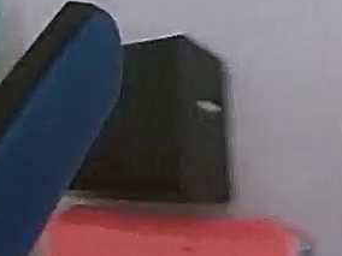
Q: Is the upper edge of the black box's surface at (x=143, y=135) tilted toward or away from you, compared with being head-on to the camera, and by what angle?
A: 10° away from me
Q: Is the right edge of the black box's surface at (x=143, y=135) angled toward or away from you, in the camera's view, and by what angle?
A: 31° toward me
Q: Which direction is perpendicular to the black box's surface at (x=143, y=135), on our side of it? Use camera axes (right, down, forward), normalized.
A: [-0.48, -0.16, -0.86]
